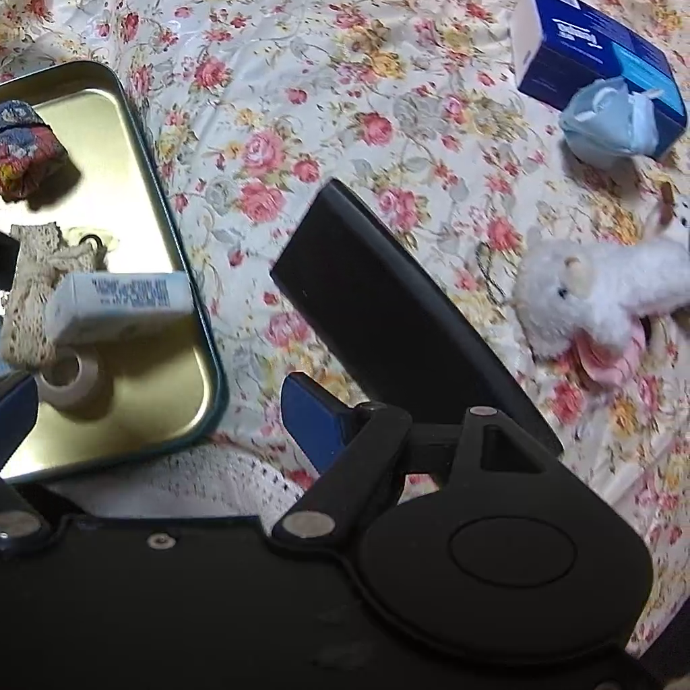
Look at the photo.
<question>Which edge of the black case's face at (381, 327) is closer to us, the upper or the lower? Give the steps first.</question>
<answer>Normal (right, down, forward): (-0.59, 0.47, -0.65)
Result: Upper.</answer>
